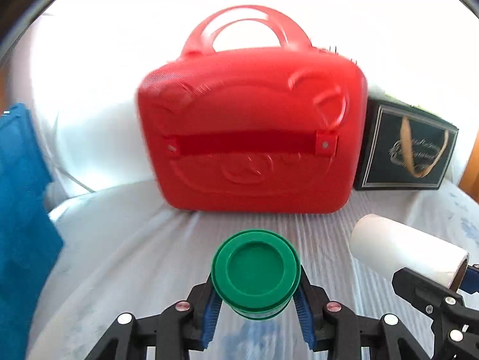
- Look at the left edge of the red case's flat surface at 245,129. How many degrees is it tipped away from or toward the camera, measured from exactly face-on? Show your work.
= Normal (right, down, forward): [-0.15, 0.50, -0.85]
Result: away by 8 degrees
